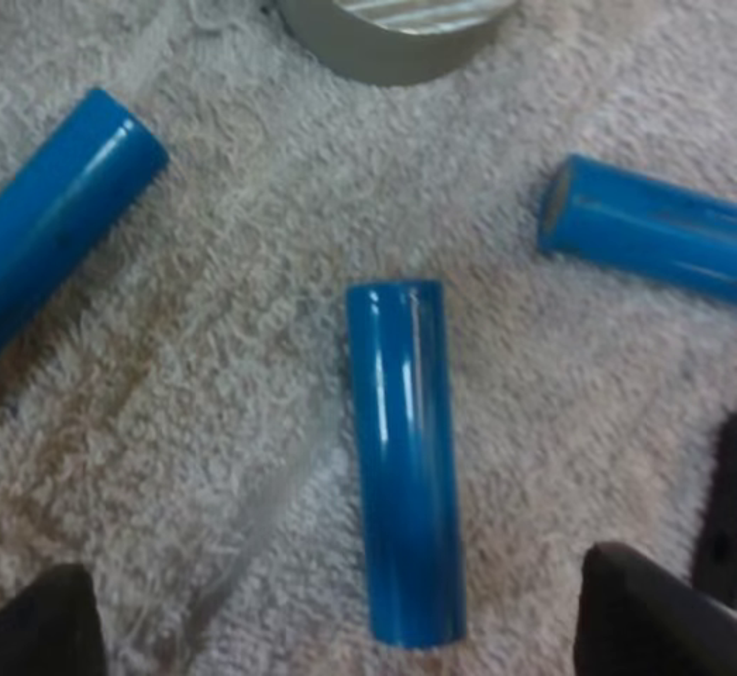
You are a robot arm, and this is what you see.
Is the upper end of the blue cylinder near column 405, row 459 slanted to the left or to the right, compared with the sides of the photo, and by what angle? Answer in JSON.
{"direction": "left", "degrees": 5}
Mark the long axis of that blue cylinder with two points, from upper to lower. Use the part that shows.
column 389, row 282 and column 423, row 648
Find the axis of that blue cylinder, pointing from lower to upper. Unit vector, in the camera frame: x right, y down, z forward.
x=-0.09, y=-1.00, z=-0.01
